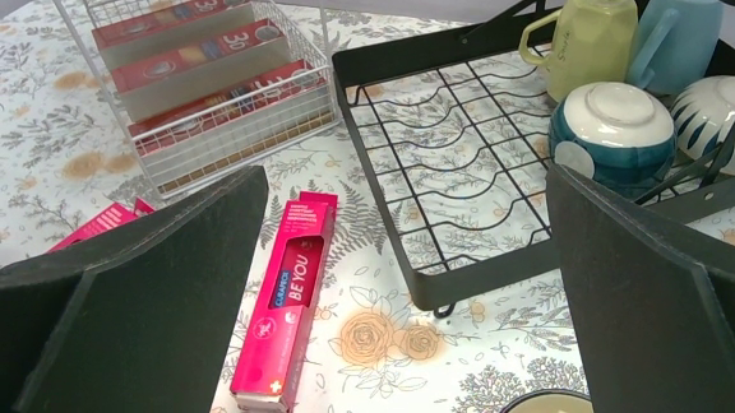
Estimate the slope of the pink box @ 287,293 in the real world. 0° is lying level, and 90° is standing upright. 4 degrees
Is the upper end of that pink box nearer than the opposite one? no
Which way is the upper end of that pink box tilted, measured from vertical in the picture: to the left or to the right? right
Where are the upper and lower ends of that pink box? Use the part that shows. 315,190 and 255,412
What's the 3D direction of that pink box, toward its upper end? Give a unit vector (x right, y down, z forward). [0.11, -0.75, 0.65]
